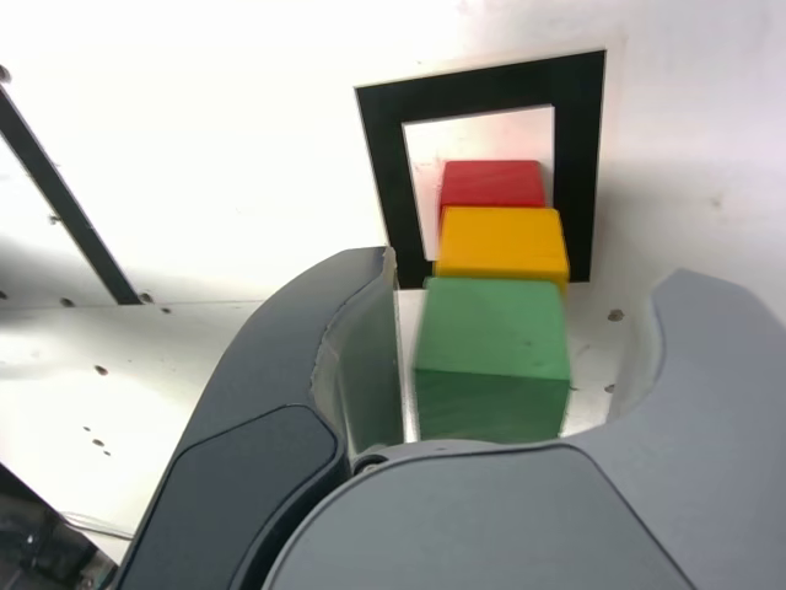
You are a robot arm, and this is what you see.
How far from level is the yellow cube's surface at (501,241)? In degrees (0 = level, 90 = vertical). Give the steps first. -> Normal (right, down, forward): (-0.10, -0.76, -0.65)
Up: (-0.17, 0.62, -0.77)
Result: 87°
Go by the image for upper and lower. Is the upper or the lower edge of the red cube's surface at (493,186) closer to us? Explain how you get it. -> Normal (right, down, forward): (-0.09, -0.79, -0.61)
Result: Lower
